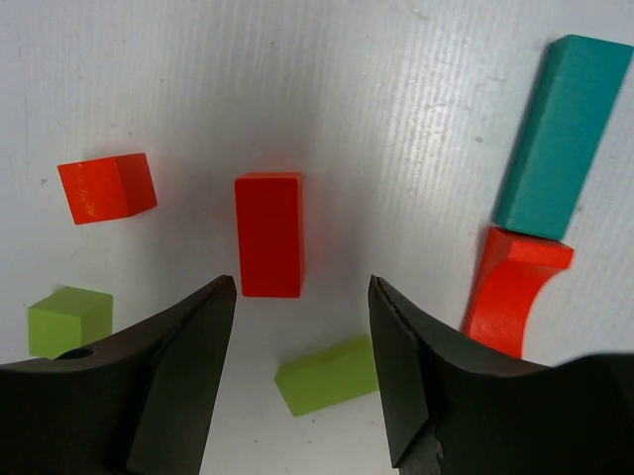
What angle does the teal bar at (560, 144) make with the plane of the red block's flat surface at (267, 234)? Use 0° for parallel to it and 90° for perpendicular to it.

1°

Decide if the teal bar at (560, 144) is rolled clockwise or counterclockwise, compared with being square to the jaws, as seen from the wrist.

clockwise

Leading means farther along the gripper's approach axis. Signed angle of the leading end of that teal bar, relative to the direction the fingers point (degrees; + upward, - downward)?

55

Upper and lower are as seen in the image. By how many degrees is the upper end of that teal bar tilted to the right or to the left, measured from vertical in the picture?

to the right by 20°

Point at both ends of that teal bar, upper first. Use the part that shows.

(600, 36) and (528, 235)

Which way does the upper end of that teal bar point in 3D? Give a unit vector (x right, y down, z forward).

[0.20, -0.95, -0.25]

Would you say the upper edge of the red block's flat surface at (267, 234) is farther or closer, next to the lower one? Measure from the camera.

closer

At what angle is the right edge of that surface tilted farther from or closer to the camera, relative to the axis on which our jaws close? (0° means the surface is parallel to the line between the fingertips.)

closer to the camera by 3°

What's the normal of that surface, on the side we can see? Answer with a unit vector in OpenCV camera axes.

[-0.05, 0.26, -0.97]

